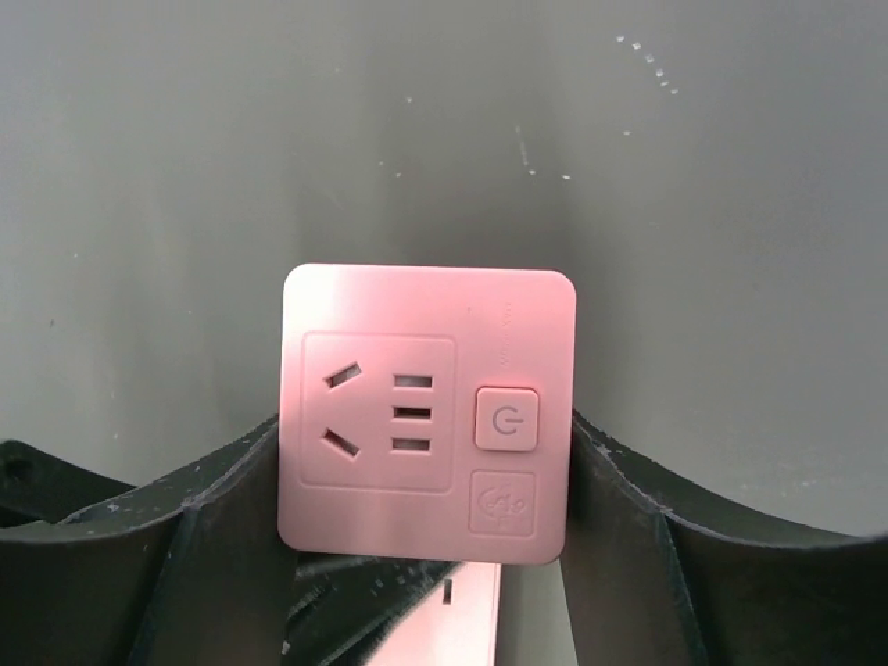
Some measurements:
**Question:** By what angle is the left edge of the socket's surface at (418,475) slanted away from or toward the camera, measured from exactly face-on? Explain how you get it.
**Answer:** Normal (right, down, forward): [-0.03, -0.07, -1.00]
Result: away by 5°

